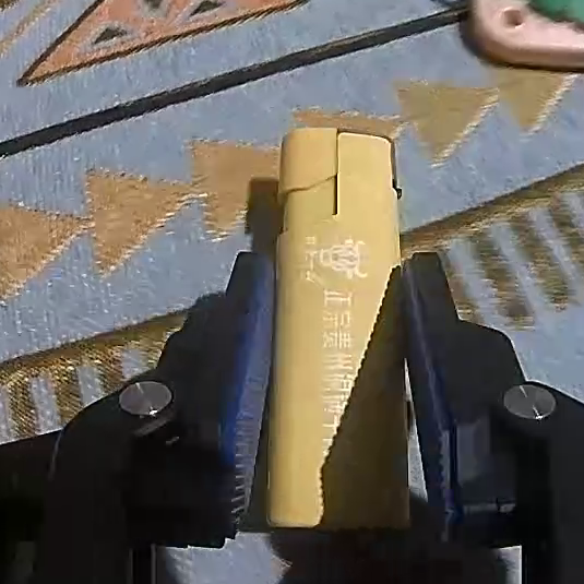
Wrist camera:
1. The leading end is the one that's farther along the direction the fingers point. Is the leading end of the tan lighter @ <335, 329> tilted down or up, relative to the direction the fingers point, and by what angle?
Up by 39 degrees.
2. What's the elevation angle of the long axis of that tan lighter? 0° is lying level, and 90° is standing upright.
3 degrees.
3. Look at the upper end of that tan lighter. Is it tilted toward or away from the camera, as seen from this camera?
Away from the camera.
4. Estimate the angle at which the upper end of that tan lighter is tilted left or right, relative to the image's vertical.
Right by 1 degree.
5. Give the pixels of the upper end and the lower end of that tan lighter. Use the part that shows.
<338, 128> and <332, 528>
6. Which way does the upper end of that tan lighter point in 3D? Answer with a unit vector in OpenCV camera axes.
x=0.04, y=-0.94, z=0.33
